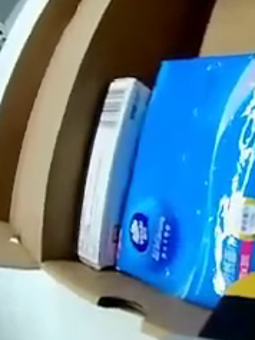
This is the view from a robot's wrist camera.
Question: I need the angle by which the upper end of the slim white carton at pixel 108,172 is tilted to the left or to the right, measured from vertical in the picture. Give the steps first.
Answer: Ends: upper 134,78; lower 95,269
Result: To the right by 12°.

